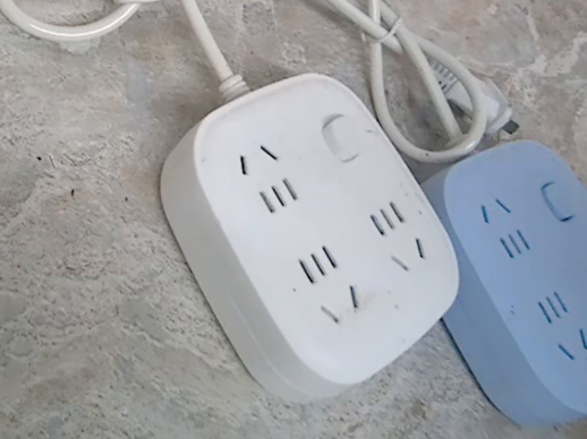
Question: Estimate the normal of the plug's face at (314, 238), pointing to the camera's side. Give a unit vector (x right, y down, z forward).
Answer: x=0.58, y=-0.37, z=-0.73

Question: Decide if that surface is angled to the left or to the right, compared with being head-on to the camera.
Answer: To the right

